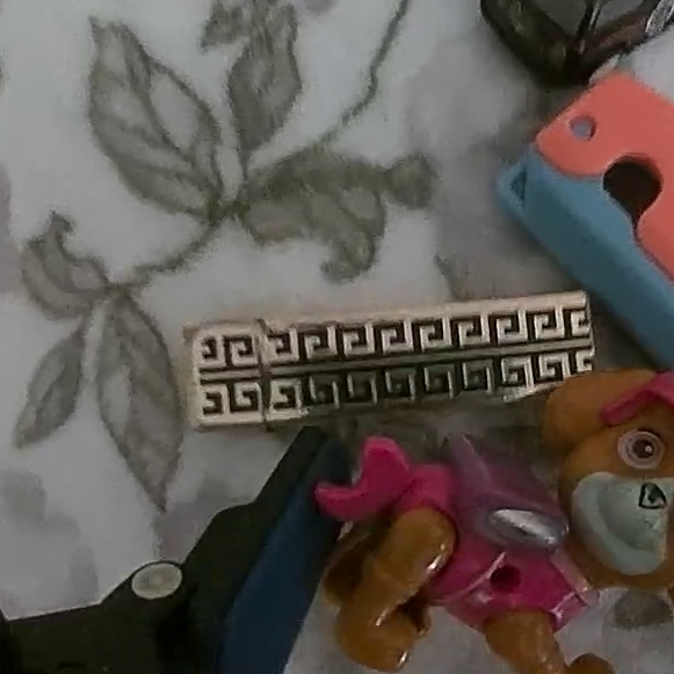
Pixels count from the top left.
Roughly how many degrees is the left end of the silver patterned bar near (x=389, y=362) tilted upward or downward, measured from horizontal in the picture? down by 7°
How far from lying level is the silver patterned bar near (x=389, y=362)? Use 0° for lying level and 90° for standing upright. 0°
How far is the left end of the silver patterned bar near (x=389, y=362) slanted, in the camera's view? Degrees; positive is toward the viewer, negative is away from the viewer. -1
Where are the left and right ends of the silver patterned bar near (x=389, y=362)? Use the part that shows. (x=185, y=387) and (x=595, y=333)
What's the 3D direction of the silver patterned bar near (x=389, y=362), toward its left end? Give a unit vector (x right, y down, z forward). (-0.99, 0.13, 0.08)
